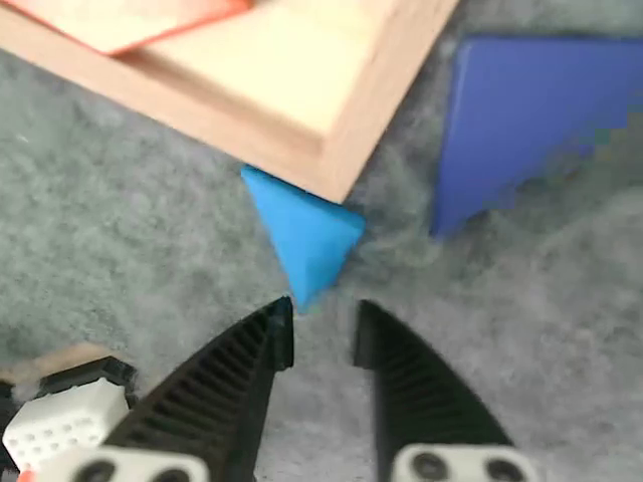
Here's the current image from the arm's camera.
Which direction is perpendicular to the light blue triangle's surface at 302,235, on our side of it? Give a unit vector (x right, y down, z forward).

(-0.12, 0.54, -0.84)

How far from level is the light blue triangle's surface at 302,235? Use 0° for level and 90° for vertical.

2°

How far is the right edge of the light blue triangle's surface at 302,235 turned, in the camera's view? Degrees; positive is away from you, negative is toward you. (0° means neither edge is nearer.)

-10

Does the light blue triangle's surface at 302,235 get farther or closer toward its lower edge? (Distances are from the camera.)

farther

